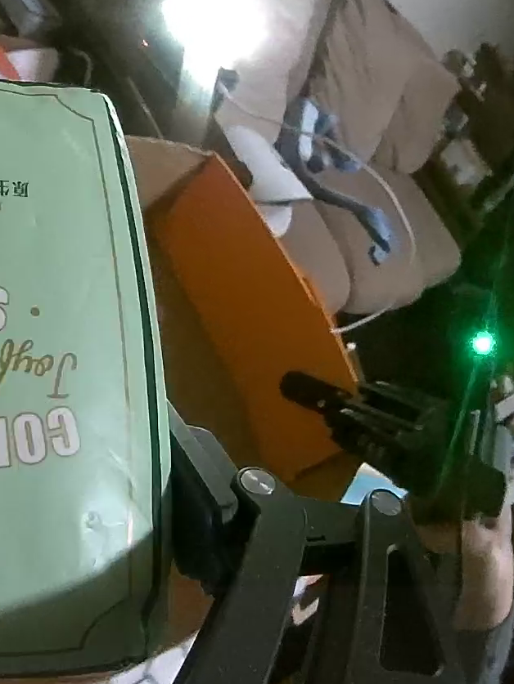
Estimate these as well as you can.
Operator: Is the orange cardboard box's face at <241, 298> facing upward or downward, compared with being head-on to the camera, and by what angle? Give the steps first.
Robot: Normal (right, down, forward): (-0.46, 0.13, -0.88)
Result: 5 degrees down
